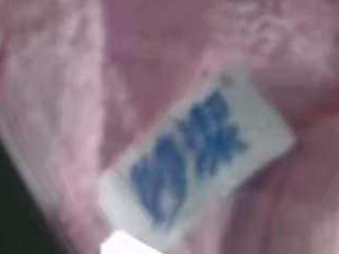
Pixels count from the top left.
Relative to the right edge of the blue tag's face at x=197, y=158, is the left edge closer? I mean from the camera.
yes
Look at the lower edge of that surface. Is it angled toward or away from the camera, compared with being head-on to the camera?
away from the camera
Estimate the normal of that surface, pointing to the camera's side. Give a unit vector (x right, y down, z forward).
[0.40, 0.18, -0.90]
